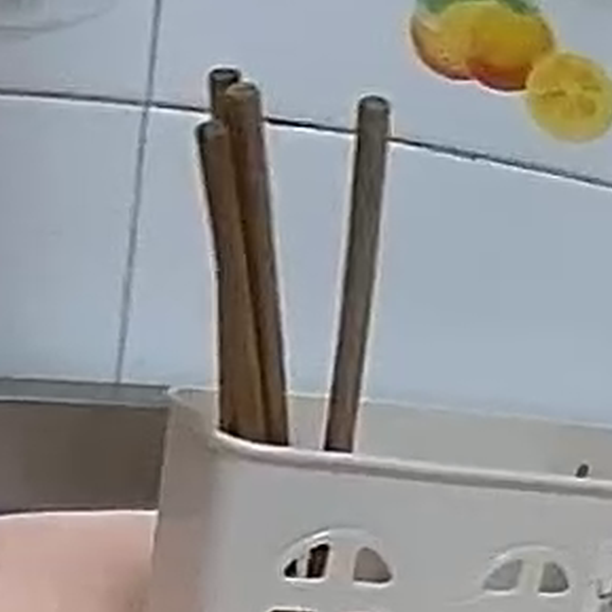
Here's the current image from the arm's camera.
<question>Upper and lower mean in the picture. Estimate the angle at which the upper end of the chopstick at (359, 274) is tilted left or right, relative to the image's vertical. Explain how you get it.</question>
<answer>Ends: upper (375, 97); lower (338, 451)
Result: Right by 6°</answer>
